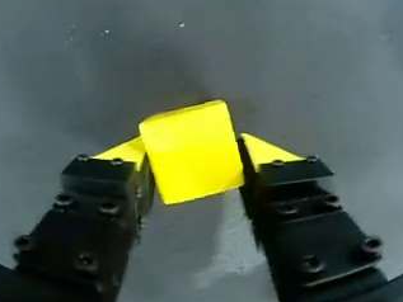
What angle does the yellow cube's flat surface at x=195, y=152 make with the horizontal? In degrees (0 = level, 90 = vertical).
2 degrees

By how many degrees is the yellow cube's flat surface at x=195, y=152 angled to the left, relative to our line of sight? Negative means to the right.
-3

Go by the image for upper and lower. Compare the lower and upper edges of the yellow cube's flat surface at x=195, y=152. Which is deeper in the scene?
lower

